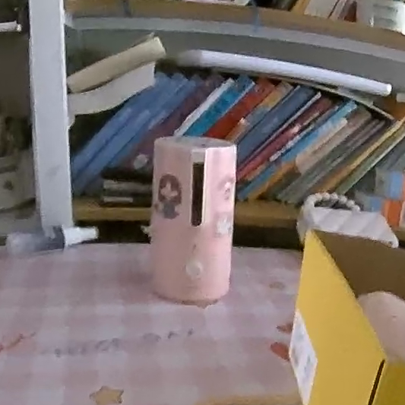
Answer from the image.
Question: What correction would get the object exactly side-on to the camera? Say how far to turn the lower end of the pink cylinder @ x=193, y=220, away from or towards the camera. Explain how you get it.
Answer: Ends: lower x=190, y=303; upper x=194, y=137
Axis, upper to lower (right, down, forward): [-0.04, 0.97, 0.23]
Result: turn it 16 degrees towards the camera

